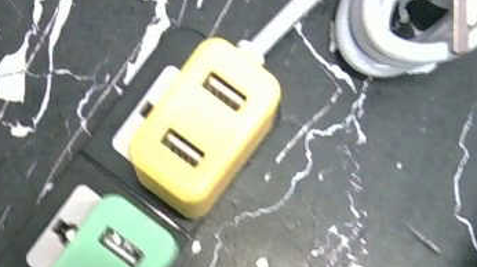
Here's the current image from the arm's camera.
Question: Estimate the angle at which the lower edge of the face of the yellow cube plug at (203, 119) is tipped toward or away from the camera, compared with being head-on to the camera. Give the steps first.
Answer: Normal (right, down, forward): (0.06, -0.22, -0.97)
Result: toward by 14 deg

